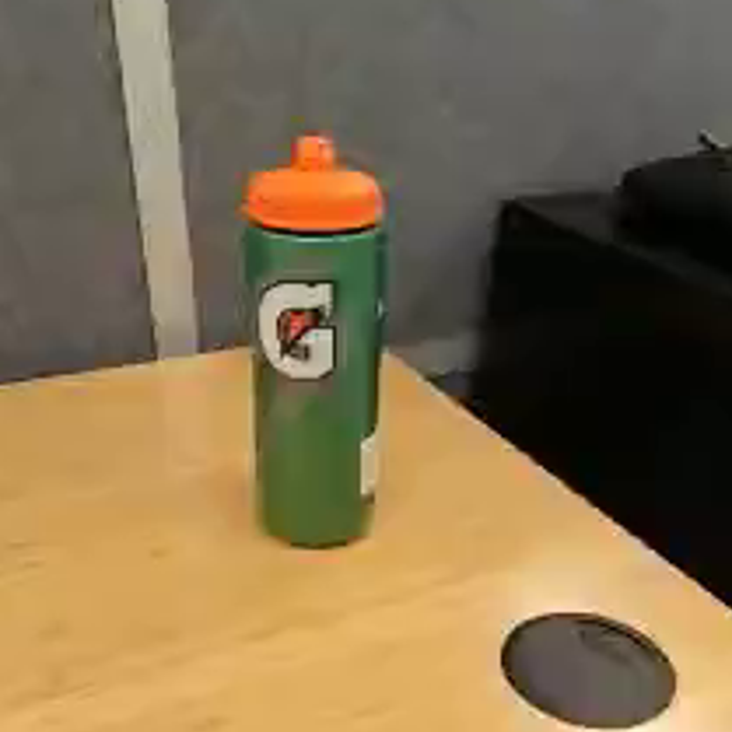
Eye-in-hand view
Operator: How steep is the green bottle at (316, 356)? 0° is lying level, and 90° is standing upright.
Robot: 88 deg.
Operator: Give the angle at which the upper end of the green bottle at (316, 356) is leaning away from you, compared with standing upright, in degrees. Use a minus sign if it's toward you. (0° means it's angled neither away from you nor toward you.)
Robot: -1
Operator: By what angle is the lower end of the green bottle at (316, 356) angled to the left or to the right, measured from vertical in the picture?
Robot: 1 deg right.
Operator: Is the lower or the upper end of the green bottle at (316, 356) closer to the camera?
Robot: Upper.
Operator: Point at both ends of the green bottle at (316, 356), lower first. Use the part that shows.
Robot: (319, 544) and (312, 138)
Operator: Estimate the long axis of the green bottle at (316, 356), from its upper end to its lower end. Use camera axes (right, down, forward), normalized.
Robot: x=-0.02, y=0.93, z=0.36
